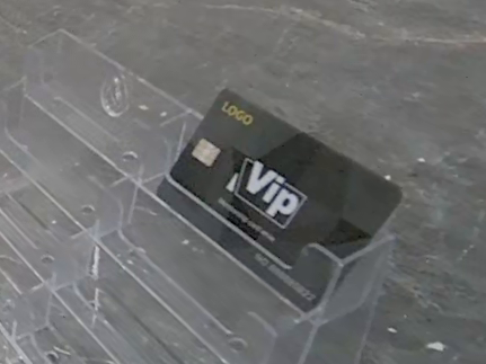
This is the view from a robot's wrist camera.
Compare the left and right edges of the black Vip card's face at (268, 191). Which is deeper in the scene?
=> Left
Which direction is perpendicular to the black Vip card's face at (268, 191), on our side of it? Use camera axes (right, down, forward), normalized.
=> (-0.51, -0.18, -0.84)
